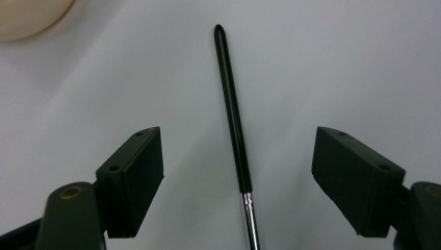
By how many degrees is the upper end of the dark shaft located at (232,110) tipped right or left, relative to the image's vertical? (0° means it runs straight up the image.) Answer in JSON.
{"direction": "left", "degrees": 10}
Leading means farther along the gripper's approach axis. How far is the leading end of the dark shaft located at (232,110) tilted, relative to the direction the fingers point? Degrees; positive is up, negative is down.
68
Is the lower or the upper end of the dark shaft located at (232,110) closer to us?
Lower
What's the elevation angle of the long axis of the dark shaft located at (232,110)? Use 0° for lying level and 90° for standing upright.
0°
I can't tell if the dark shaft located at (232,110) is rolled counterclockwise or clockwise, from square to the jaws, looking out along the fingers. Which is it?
Counterclockwise
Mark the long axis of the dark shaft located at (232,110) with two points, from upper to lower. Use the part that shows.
(217,25) and (247,192)
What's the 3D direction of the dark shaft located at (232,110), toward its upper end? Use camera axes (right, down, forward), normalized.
[-0.17, -0.98, 0.08]
